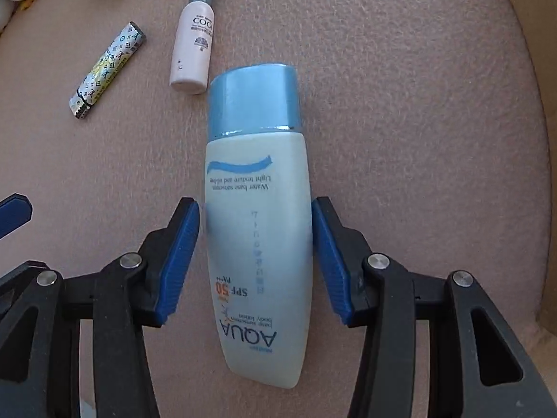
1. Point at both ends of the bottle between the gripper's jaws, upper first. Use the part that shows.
(251, 64) and (269, 389)
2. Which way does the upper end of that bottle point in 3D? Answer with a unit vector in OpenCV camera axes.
x=-0.06, y=-0.99, z=-0.09
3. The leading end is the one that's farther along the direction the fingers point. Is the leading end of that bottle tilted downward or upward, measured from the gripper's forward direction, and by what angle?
65° up
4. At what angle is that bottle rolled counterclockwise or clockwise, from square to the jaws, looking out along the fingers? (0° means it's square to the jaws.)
4° CCW
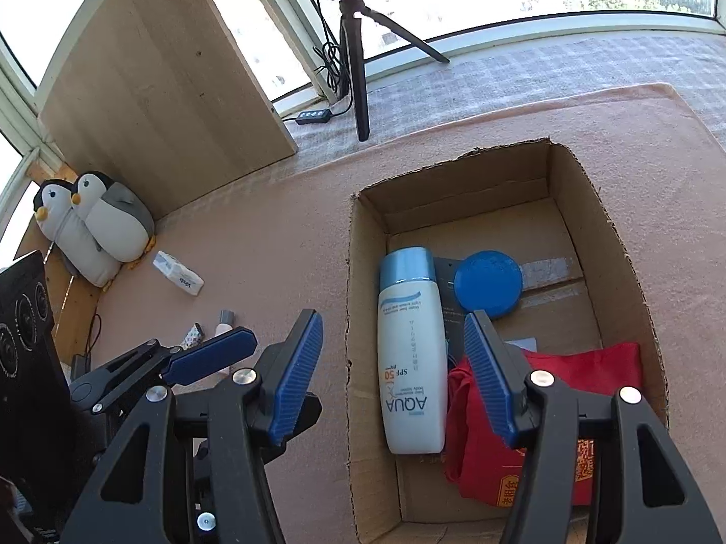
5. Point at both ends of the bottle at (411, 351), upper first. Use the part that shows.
(406, 247) and (415, 454)
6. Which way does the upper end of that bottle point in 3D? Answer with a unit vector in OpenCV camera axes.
x=0.03, y=-0.89, z=0.46
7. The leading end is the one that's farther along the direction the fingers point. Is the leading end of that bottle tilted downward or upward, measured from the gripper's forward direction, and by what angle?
41° up
